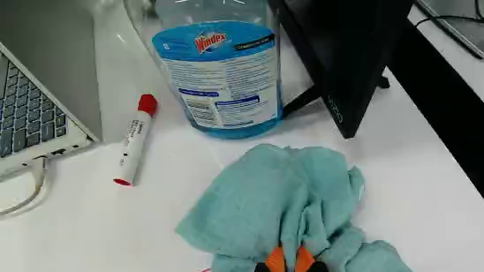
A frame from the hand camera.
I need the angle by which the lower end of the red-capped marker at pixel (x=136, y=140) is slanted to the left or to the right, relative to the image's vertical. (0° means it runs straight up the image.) To the left by 18°.
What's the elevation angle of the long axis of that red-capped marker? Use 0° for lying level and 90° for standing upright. 0°.
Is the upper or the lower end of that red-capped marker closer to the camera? The lower end.
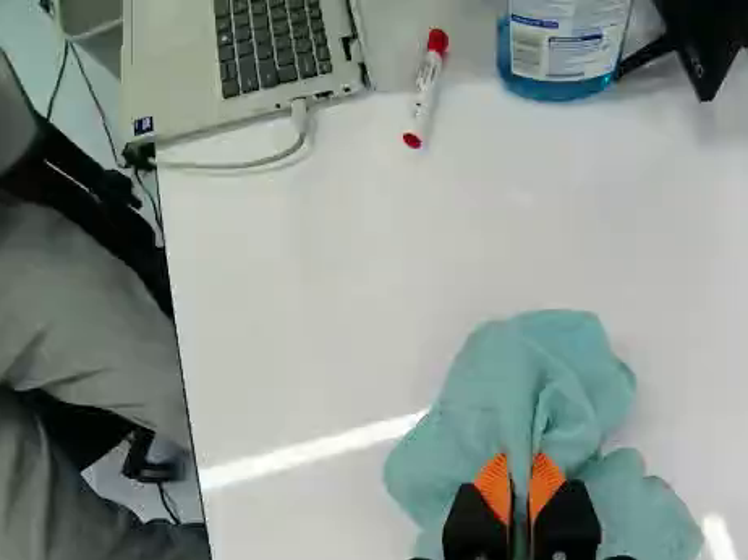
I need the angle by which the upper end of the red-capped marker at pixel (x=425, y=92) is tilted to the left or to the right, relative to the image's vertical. To the right by 13°.
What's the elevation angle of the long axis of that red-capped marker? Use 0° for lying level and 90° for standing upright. 1°.
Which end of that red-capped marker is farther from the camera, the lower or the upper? The upper end.
